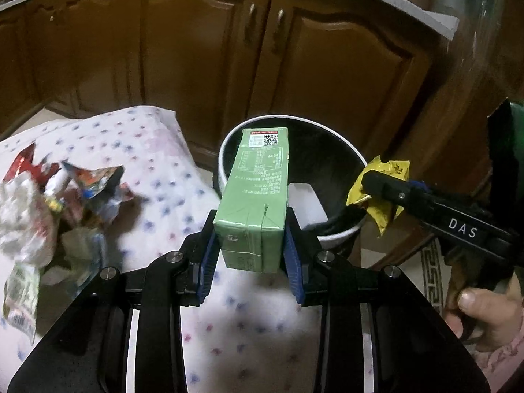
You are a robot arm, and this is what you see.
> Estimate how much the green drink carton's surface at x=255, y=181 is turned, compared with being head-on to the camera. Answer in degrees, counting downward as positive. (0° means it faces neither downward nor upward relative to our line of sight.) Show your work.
Normal (right, down, forward): x=-0.02, y=-0.65, z=-0.76
Result: -45
